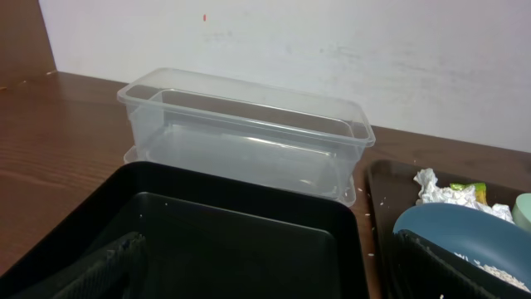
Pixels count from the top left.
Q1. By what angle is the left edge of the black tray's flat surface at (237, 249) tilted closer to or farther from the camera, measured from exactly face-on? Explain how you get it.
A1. Normal (right, down, forward): (0.12, -0.84, -0.52)
Result: Closer by 4 deg

